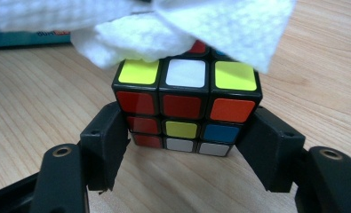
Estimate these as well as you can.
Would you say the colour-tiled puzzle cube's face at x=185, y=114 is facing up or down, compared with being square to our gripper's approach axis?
down
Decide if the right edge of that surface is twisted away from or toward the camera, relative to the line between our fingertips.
toward the camera
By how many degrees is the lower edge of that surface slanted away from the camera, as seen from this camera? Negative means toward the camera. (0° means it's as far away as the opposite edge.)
55
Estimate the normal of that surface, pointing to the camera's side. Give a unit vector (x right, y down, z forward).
x=-0.11, y=0.80, z=-0.60
